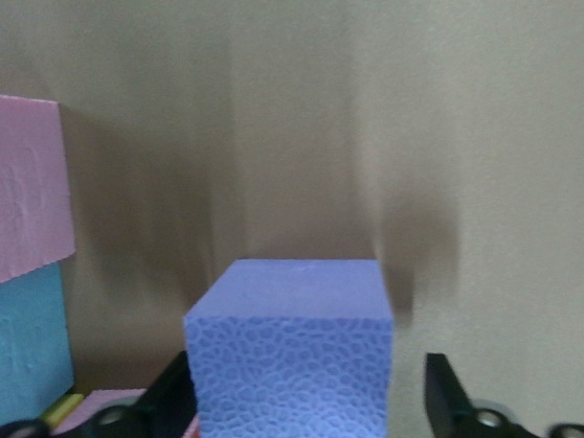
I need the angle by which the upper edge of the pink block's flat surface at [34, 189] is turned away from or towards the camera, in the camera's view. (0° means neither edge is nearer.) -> 0°
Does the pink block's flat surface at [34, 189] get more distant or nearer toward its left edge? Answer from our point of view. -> nearer
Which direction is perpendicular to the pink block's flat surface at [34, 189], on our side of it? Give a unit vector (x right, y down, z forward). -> (0.99, 0.02, -0.15)
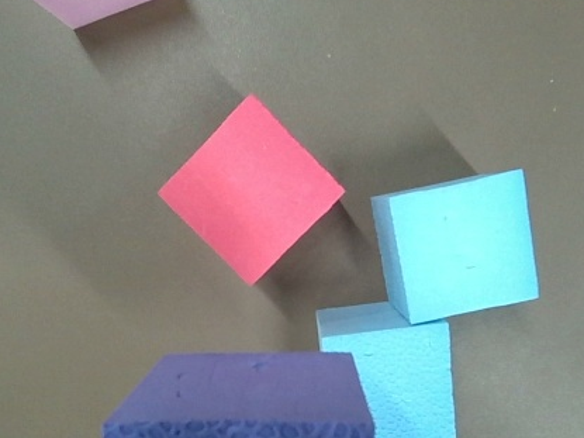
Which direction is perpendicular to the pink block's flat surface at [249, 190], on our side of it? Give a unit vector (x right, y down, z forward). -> (0.00, 0.04, -1.00)
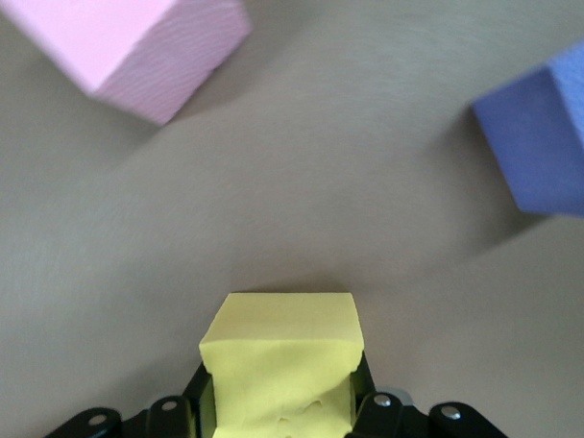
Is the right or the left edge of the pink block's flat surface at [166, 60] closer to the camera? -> left
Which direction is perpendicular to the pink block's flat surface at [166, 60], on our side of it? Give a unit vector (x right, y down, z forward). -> (0.72, 0.70, 0.01)
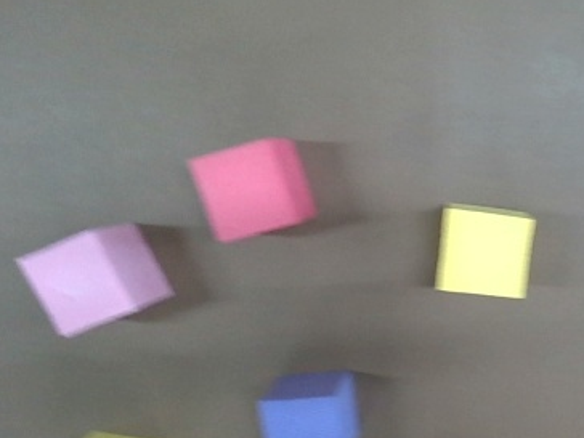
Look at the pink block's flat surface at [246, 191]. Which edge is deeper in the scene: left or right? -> left
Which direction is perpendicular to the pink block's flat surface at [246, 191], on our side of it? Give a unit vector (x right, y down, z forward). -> (-0.27, 0.12, -0.96)
